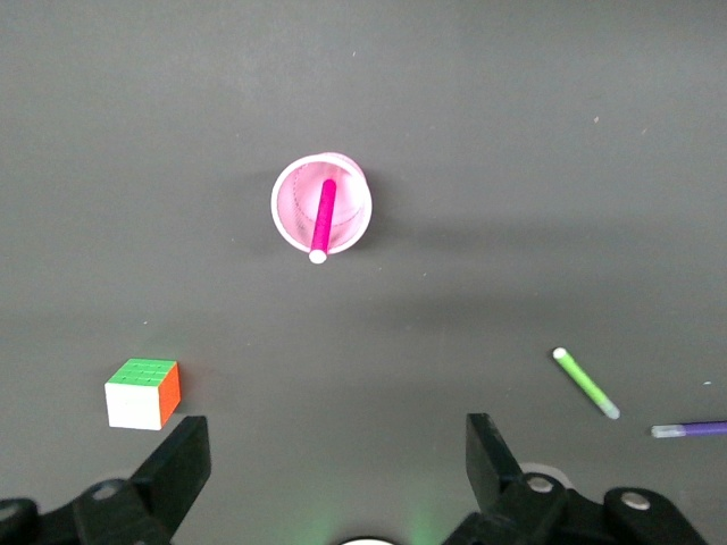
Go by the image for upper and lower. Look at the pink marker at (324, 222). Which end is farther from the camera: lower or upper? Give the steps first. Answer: Ends: lower (317, 263); upper (330, 179)
Axis, upper to lower (right, down, forward): x=-0.07, y=0.81, z=-0.58
Result: upper
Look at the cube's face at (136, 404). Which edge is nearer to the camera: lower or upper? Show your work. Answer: Normal (right, down, forward): x=0.01, y=0.31, z=-0.95
Result: upper
